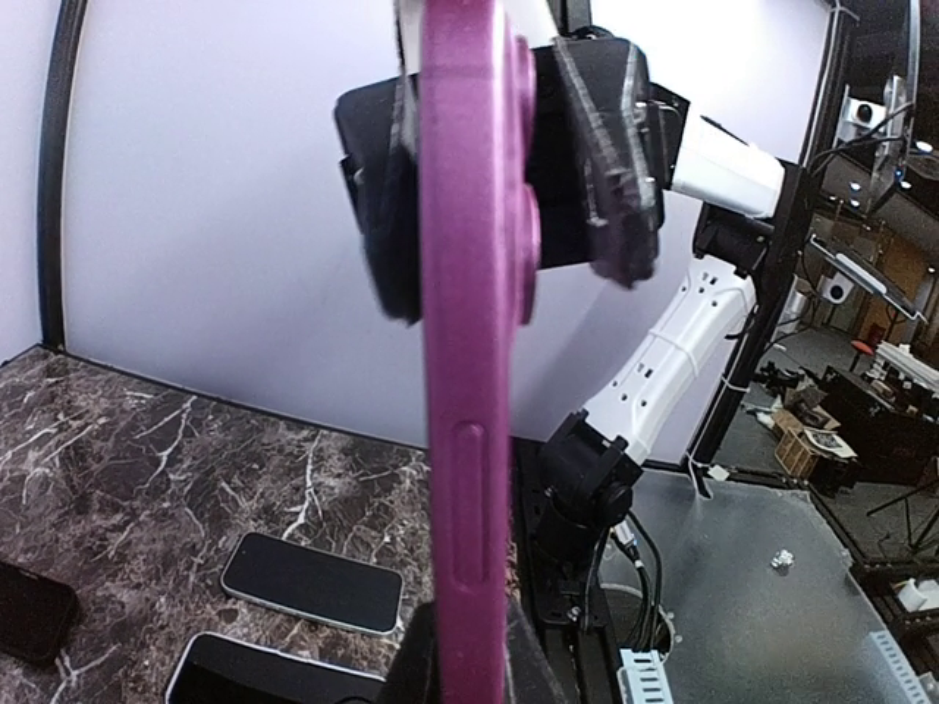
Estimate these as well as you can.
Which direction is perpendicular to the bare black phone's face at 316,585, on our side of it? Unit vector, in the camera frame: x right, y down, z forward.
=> (0.26, -0.87, -0.42)
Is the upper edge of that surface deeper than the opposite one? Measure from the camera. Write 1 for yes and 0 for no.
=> 1
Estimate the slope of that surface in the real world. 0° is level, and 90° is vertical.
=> 4 deg.
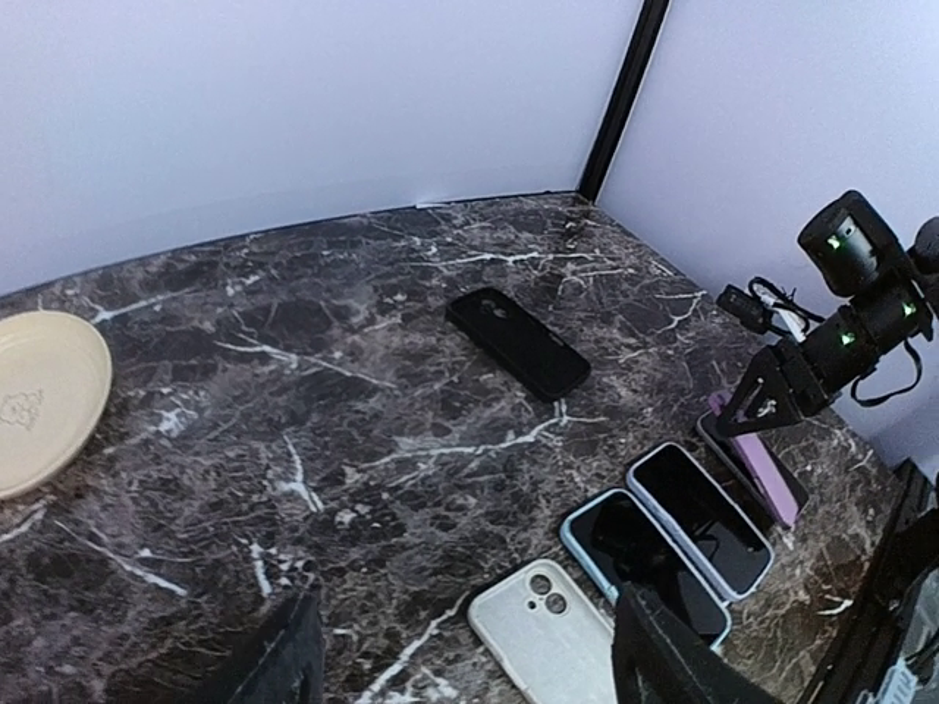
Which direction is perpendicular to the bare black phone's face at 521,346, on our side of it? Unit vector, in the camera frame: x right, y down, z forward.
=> (0.21, -0.71, -0.67)
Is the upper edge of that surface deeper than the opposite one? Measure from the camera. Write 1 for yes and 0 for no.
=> 1
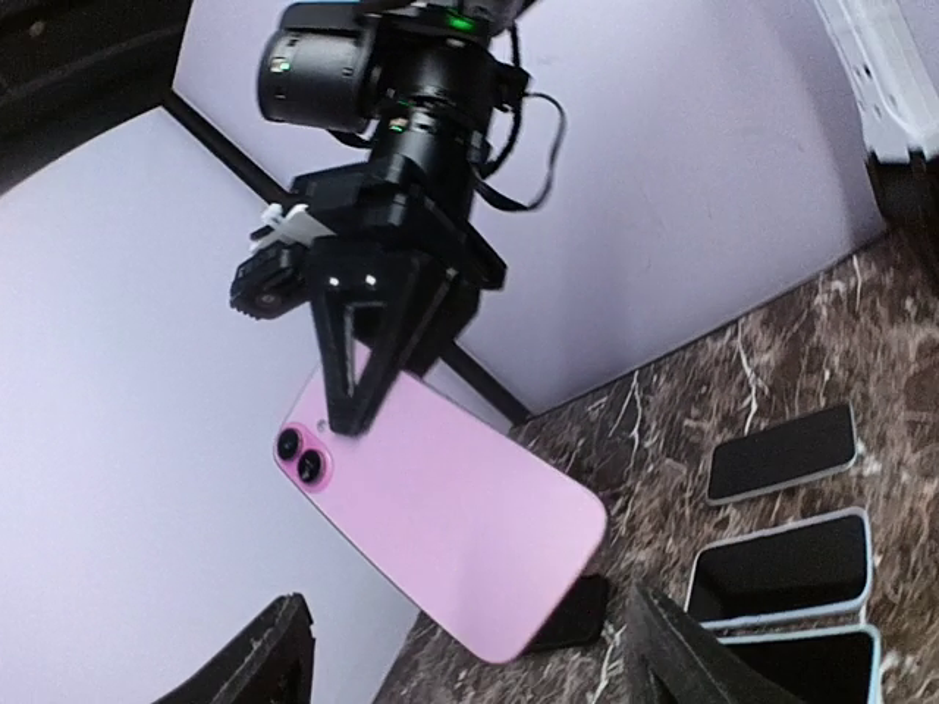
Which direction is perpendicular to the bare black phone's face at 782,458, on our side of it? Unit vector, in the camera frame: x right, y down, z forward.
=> (-0.72, -0.64, -0.26)
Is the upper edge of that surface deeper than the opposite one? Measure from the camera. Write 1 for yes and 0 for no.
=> 1
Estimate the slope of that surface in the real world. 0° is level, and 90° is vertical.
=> 4 deg.
